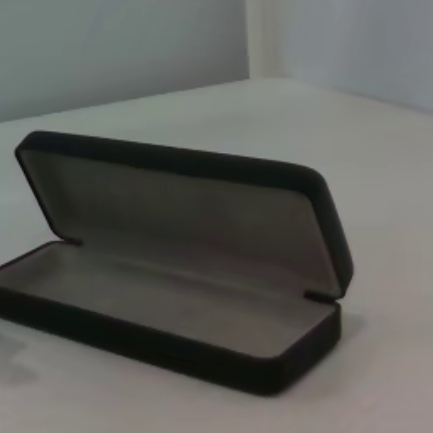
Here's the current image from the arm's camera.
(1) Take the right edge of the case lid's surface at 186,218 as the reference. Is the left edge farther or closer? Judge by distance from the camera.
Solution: Farther.
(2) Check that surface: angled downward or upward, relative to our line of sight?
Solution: Downward.
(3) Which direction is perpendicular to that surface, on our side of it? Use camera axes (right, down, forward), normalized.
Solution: (-0.47, 0.62, -0.63)
